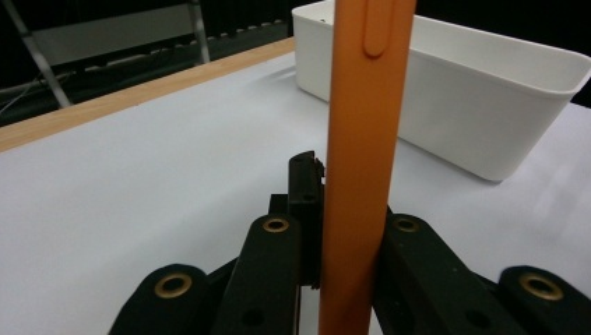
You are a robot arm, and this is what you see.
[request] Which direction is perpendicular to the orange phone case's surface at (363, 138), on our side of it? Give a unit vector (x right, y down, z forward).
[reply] [-0.03, 0.38, -0.93]
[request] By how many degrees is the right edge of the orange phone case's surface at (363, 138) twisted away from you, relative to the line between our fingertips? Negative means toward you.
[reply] -2
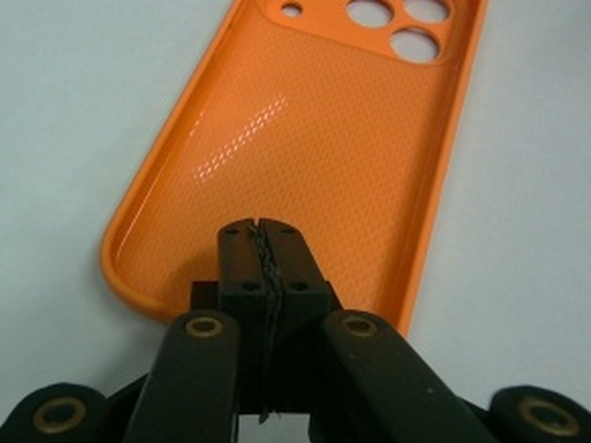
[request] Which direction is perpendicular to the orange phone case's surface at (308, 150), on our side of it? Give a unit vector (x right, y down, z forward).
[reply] [0.17, -0.44, -0.88]
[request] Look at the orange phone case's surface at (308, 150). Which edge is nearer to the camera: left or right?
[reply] left
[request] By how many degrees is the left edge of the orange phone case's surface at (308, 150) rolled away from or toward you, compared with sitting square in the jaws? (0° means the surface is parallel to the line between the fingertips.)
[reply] toward by 1°
